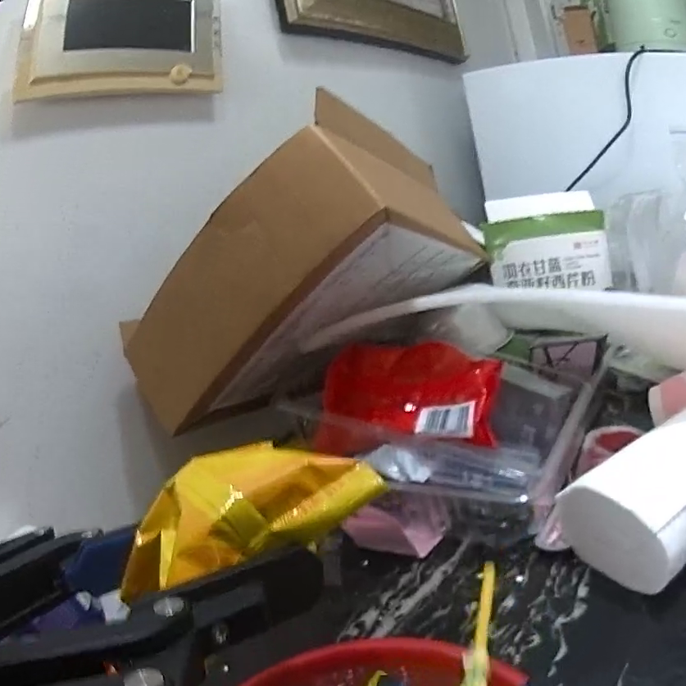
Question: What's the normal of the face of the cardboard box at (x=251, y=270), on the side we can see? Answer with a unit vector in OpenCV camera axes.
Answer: (-0.44, 0.10, -0.89)

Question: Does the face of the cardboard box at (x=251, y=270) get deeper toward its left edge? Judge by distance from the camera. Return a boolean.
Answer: True

